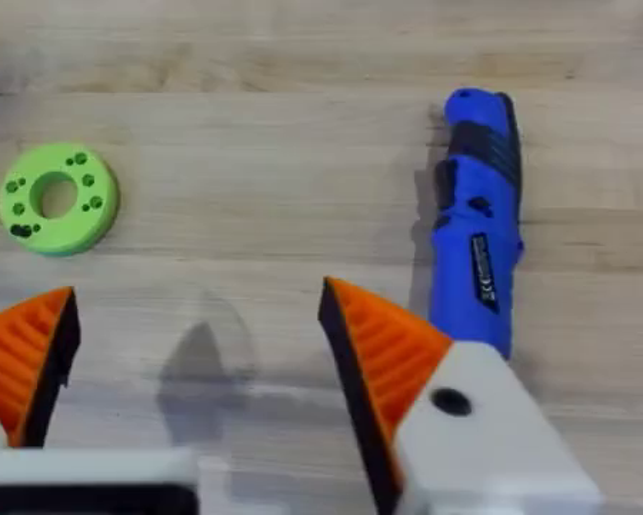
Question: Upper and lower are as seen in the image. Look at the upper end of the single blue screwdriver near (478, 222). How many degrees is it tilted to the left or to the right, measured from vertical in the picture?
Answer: Right by 4°

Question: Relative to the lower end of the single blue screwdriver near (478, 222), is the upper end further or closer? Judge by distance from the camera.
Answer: Further

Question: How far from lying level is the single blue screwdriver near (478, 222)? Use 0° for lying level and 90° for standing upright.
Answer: 4°

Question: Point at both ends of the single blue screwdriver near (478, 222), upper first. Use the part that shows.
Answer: (486, 86) and (469, 354)

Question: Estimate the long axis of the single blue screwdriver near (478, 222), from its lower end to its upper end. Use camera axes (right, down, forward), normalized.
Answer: (0.13, -0.95, 0.28)

